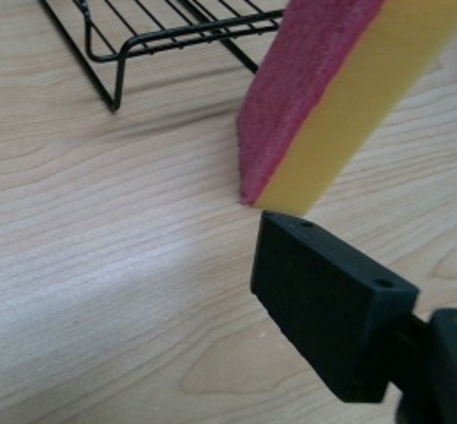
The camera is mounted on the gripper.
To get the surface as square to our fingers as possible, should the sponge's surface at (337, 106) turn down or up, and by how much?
Turn it up by 36°
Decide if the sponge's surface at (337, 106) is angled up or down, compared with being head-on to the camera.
Down
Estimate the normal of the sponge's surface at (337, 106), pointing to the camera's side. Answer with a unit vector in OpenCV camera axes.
x=-0.04, y=0.78, z=-0.62
